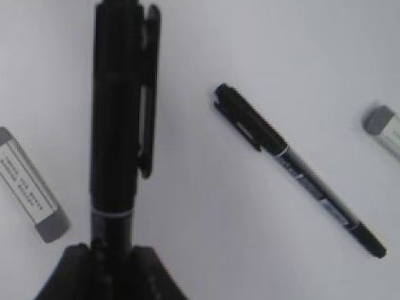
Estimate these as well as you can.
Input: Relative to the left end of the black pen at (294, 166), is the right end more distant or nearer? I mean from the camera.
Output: more distant
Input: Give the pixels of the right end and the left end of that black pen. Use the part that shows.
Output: (384, 255) and (216, 89)
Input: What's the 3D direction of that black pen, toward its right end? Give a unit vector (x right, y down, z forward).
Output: x=0.68, y=0.66, z=0.33
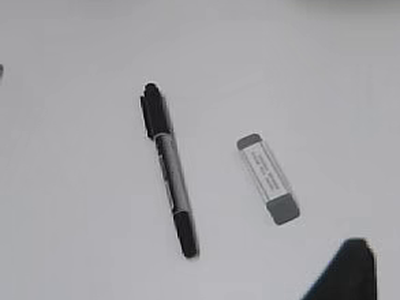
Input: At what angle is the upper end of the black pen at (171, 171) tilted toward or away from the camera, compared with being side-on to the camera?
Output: away from the camera by 42 deg
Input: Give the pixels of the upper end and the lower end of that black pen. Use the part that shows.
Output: (149, 83) and (193, 257)
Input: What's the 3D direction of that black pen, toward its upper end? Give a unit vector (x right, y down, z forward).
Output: x=-0.20, y=-0.72, z=0.67
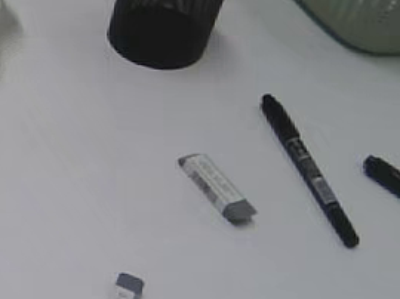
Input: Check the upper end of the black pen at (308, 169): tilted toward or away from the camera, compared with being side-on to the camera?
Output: away from the camera
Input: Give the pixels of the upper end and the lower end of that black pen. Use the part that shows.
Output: (263, 95) and (355, 246)
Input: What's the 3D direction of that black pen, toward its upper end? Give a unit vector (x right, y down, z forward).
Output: x=-0.32, y=-0.70, z=0.64
